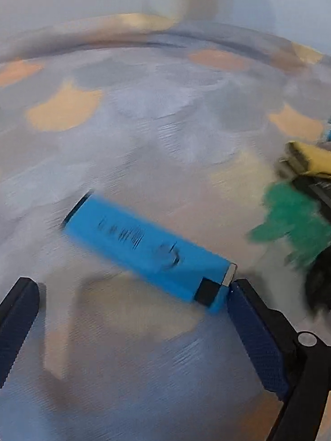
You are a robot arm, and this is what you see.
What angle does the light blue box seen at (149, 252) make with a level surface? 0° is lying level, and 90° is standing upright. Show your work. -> Ends: right (230, 291); left (69, 211)
Axis, left to right (right, down, forward): [0.90, 0.42, -0.14]
Up: [0.11, -0.52, -0.85]
Result: 0 degrees
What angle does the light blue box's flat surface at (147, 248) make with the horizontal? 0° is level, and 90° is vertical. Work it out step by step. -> Normal (right, down, forward): [0.10, -0.51, -0.85]
Up: [0.11, -0.52, -0.85]
Result: 1 degree
